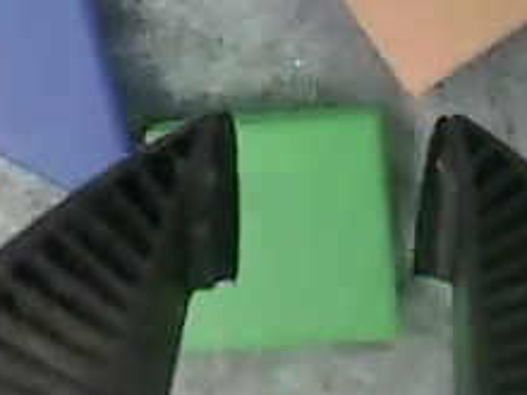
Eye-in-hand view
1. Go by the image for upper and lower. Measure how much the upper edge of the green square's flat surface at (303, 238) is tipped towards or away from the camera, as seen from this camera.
Towards by 22 deg
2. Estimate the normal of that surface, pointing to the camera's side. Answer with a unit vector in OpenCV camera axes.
x=-0.02, y=0.35, z=-0.94
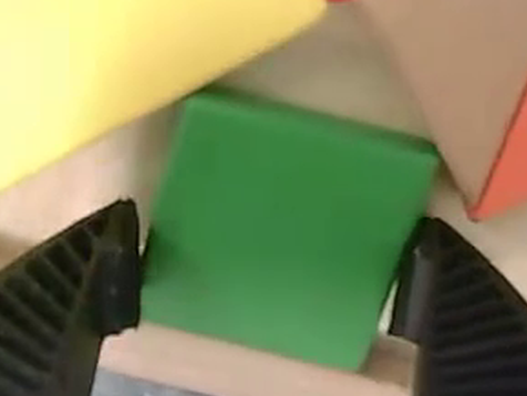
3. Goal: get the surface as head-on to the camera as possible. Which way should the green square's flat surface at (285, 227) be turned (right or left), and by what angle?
Turn it left by 2 deg
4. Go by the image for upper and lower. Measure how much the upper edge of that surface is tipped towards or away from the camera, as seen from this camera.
Towards by 28 deg
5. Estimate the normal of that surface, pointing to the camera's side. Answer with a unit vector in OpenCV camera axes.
x=0.01, y=0.44, z=-0.90
